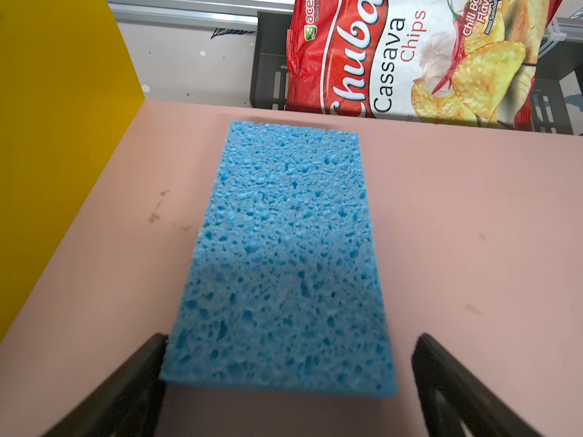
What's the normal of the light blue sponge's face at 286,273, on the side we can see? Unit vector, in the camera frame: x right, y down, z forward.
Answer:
[0.10, -0.56, -0.82]
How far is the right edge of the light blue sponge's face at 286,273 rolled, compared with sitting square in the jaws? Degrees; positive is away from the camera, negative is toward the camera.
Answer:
5
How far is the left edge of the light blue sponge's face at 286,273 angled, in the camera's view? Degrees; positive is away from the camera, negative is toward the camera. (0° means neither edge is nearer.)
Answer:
-5
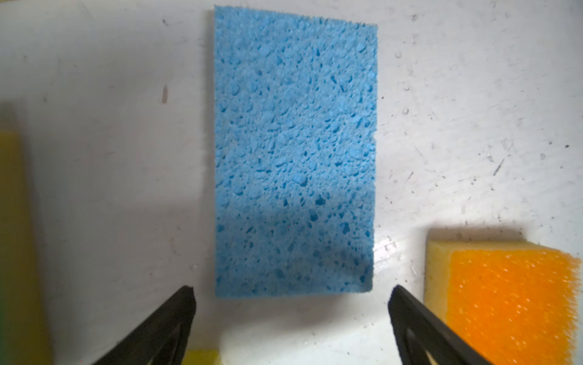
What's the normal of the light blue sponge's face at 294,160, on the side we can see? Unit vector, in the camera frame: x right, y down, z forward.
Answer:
[0.13, 0.04, -0.99]
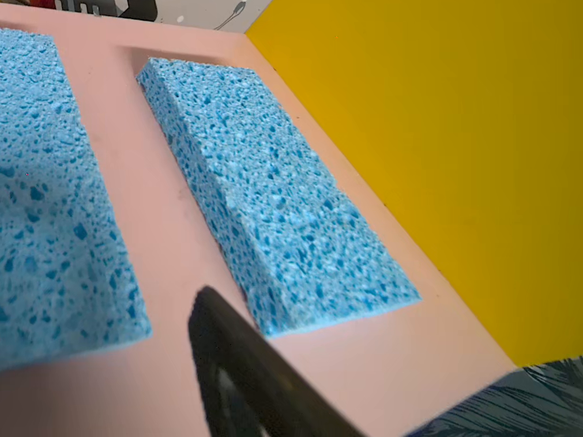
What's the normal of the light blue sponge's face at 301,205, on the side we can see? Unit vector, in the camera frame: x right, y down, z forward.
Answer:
[0.67, -0.49, -0.55]
